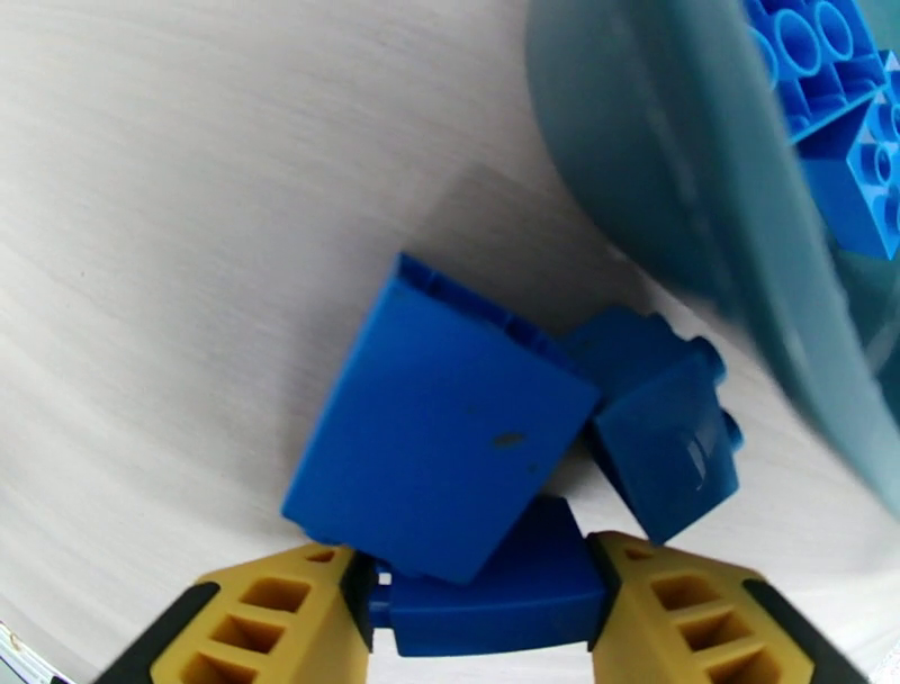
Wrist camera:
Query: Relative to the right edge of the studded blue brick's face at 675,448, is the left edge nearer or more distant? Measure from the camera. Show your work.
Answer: Normal (right, down, forward): x=0.09, y=0.25, z=-0.97
Result: nearer
